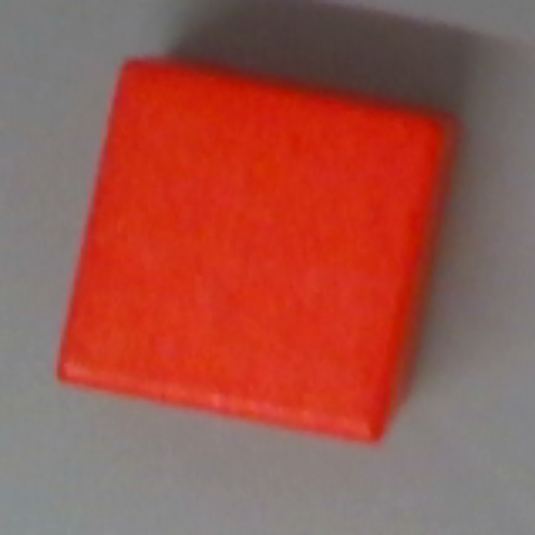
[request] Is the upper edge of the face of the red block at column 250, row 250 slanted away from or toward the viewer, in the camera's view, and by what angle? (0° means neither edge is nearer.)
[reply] Toward the viewer by 8°.
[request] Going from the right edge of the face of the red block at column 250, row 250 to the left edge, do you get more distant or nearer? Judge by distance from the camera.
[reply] More distant.
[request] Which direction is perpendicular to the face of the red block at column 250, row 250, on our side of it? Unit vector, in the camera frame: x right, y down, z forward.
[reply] (-0.15, 0.14, -0.98)
